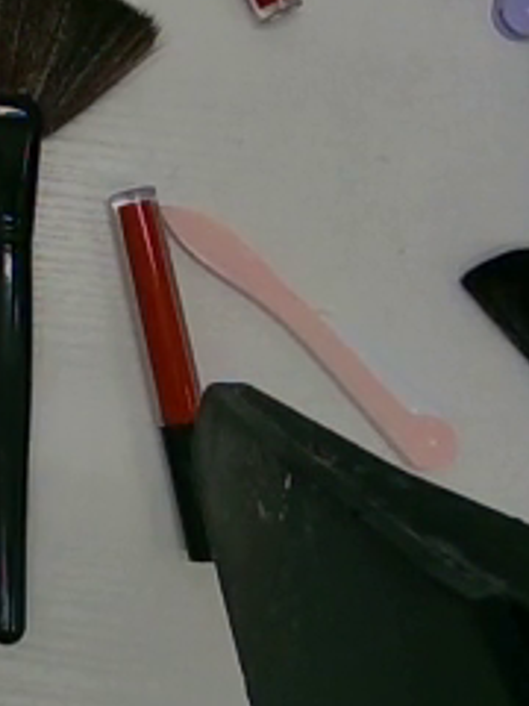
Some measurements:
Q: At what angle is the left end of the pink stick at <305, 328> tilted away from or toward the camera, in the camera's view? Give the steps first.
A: Ends: left <172, 197>; right <447, 469>
Axis, right to left (right, down, forward): (-0.68, -0.70, -0.20)
Result: toward by 12 deg
